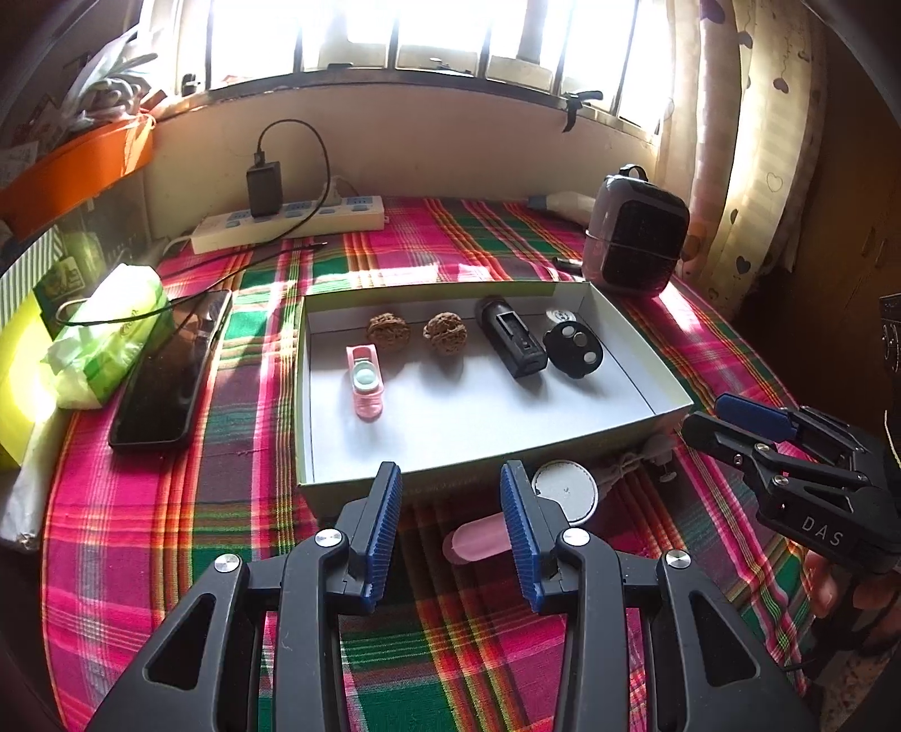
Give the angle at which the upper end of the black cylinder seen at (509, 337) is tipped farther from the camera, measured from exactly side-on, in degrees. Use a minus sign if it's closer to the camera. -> 33
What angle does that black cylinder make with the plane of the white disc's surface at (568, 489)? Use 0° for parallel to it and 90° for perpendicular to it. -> 4 degrees
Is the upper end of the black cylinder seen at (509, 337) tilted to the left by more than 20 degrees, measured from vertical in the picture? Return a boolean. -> True
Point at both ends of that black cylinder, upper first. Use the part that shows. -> (484, 299) and (534, 375)
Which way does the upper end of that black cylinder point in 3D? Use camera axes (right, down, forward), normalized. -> [-0.37, -0.75, 0.55]
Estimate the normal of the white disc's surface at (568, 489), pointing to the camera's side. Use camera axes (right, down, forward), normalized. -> [0.11, -0.69, -0.72]
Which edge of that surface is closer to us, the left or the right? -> Left
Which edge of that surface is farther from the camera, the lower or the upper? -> Upper
